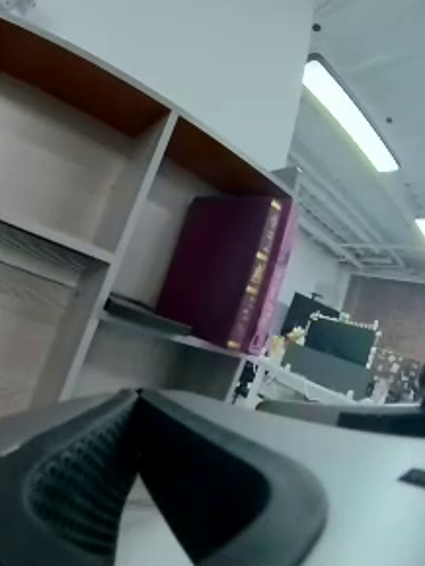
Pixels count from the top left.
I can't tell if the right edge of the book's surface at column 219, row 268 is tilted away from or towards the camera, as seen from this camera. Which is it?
towards
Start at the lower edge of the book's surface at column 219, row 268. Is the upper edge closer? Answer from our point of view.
no
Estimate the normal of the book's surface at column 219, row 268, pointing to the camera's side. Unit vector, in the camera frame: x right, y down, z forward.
x=-0.56, y=-0.23, z=-0.79
